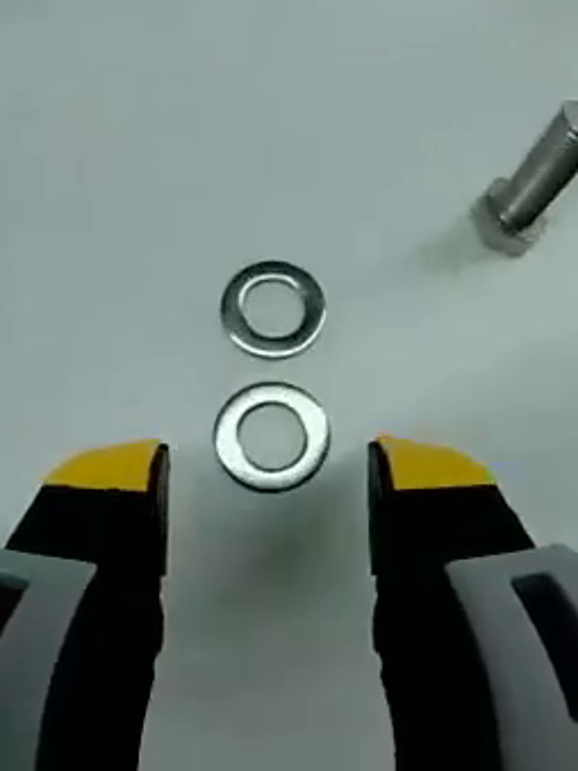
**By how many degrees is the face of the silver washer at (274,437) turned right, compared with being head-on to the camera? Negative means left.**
4

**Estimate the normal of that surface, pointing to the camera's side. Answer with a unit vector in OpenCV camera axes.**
(0.09, -0.19, -0.98)

